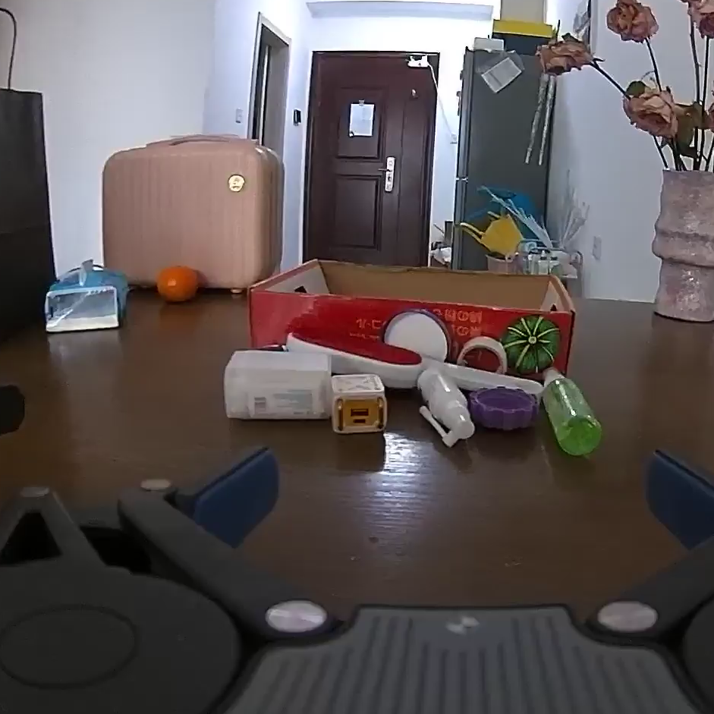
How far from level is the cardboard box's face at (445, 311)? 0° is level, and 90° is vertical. 90°
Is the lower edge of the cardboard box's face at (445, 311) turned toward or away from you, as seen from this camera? away
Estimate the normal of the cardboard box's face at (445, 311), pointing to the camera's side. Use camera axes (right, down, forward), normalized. (-0.26, 0.30, -0.92)
